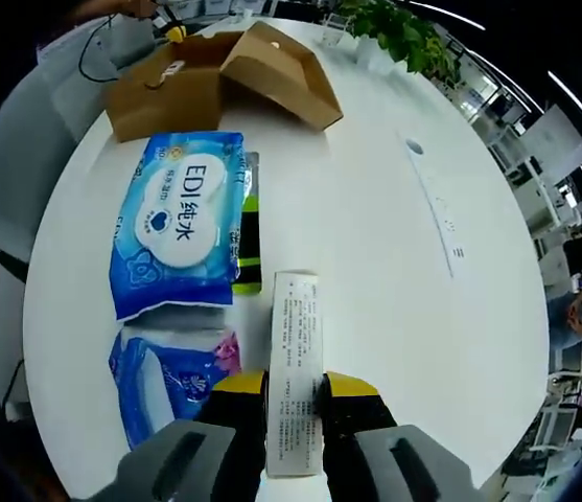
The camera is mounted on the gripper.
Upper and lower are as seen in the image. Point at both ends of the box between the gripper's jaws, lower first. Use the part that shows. <294, 477> and <296, 272>
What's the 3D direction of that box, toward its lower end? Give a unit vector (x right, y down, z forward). x=-0.02, y=0.69, z=-0.72
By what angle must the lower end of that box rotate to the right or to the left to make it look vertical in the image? Turn it to the right by 1°
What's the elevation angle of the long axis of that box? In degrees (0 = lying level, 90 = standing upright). 22°
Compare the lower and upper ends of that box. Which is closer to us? The lower end
